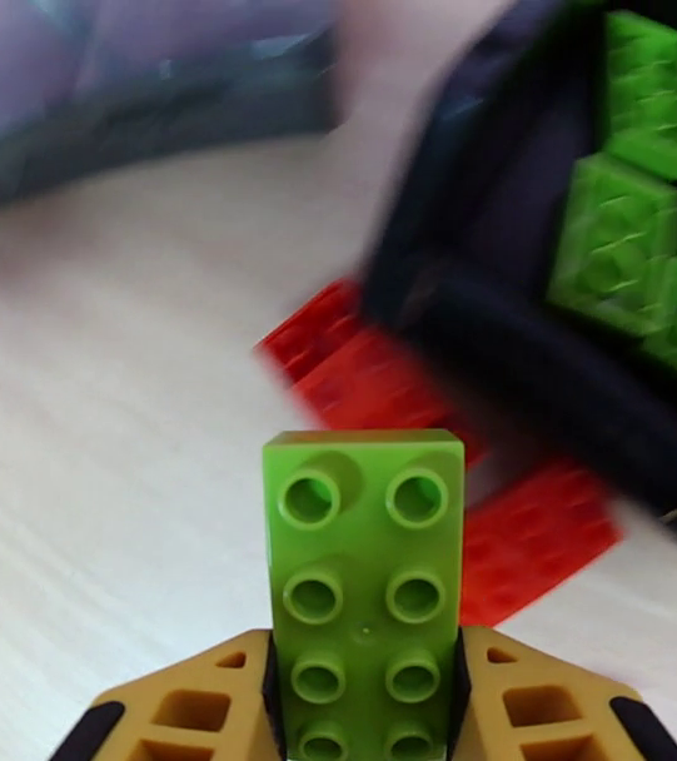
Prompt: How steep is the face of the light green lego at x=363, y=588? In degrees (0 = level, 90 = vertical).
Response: 5°

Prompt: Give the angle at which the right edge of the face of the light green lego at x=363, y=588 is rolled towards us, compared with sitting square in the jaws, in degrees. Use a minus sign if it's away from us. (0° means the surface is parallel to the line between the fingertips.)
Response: 2

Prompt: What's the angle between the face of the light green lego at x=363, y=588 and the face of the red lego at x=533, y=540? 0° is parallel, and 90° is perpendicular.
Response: 7°

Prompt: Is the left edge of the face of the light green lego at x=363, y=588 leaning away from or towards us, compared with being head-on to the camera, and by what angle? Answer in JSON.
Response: {"direction": "away", "degrees": 2}

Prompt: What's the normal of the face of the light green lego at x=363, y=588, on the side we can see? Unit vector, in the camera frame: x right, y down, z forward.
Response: [-0.08, -0.02, -1.00]

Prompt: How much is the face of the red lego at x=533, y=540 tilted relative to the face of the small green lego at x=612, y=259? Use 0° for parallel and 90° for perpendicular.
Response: 2°

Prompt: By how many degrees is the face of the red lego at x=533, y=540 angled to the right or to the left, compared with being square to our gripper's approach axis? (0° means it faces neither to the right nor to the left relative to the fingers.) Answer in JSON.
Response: {"direction": "left", "degrees": 9}

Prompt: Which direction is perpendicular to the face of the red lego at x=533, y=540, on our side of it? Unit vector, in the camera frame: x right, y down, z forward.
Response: [-0.18, -0.09, -0.98]

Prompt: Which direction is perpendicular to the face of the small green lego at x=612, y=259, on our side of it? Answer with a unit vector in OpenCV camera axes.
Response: [-0.16, -0.05, -0.99]

